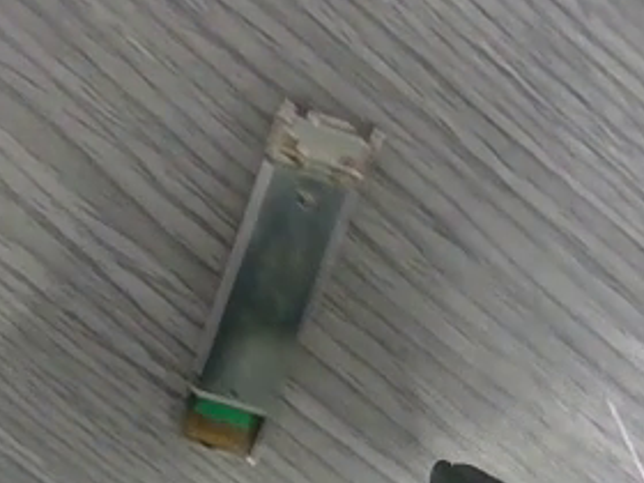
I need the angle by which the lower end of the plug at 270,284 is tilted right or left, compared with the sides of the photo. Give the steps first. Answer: Ends: lower 213,450; upper 329,112
Result: left by 19°
